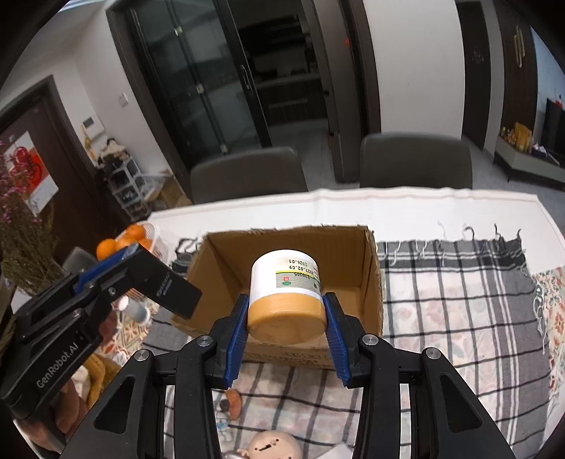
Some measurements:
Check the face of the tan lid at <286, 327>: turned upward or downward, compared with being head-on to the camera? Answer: down
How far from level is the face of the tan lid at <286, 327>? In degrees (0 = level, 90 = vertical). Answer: 84 deg
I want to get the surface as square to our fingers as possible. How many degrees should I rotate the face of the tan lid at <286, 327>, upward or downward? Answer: turn it 27 deg up
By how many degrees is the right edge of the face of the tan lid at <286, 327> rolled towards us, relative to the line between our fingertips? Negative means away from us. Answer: -1
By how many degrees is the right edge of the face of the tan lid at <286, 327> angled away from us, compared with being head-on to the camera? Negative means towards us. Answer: 3
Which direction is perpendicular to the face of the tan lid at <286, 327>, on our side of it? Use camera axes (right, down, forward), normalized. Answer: (0.01, 0.62, -0.78)
